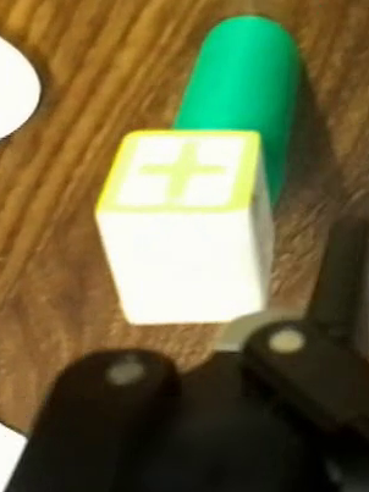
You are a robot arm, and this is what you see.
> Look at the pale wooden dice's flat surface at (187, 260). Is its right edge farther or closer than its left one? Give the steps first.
Normal (right, down, forward): x=-0.16, y=0.64, z=-0.75
Result: Closer.
